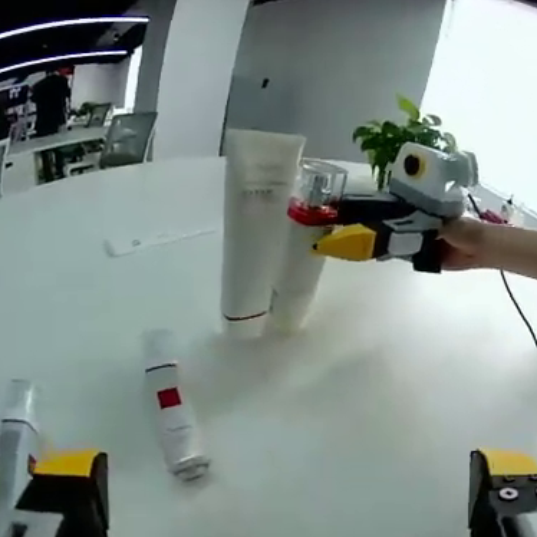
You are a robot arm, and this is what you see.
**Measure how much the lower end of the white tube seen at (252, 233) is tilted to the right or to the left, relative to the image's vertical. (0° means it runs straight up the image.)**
to the left by 7°

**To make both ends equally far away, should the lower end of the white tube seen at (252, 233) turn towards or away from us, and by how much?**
turn it towards us by 25°

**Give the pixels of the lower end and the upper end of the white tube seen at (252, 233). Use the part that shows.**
(241, 337) and (267, 131)

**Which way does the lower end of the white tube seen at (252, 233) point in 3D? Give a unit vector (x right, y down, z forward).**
x=-0.13, y=0.87, z=0.48

